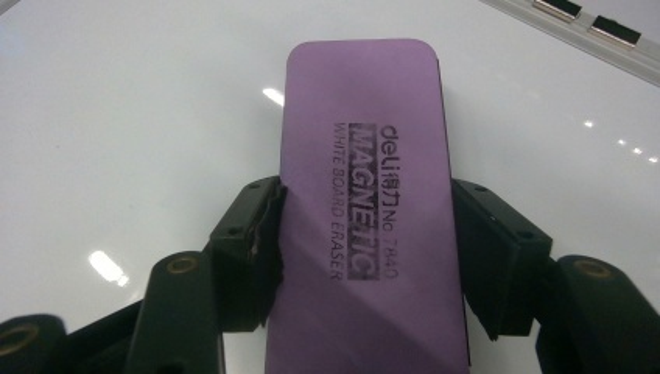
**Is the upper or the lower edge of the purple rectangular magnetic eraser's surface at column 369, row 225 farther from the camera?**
upper

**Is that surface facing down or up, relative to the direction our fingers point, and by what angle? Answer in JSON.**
{"direction": "up", "degrees": 33}

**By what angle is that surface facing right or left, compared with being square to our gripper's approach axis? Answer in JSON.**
{"direction": "left", "degrees": 5}

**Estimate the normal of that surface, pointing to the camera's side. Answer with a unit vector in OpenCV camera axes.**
x=-0.07, y=-0.26, z=-0.96

